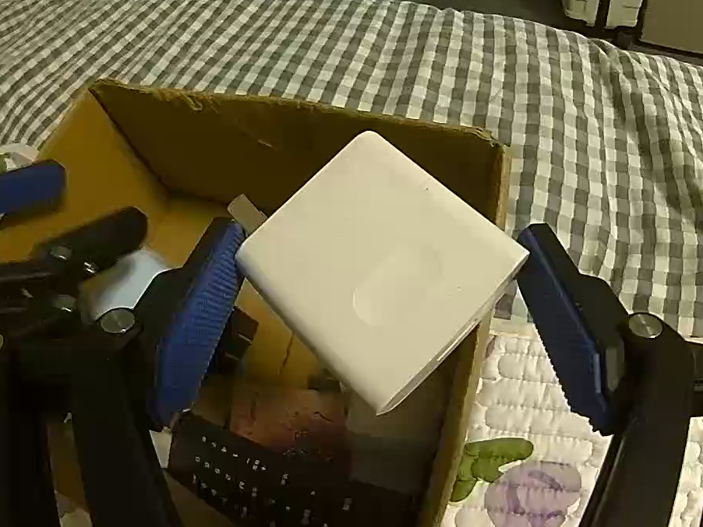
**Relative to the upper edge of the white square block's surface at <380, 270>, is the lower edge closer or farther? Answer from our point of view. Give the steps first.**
Normal (right, down, forward): [-0.15, -0.26, -0.95]
Result: closer

